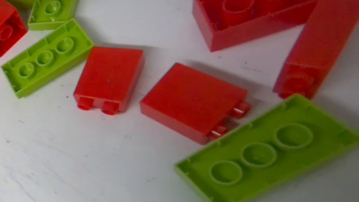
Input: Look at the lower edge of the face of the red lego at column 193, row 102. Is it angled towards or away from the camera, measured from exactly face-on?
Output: towards
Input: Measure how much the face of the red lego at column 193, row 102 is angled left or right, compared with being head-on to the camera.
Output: 2° right
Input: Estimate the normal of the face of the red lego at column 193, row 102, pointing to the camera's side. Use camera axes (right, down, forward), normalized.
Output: x=0.01, y=-0.44, z=-0.90
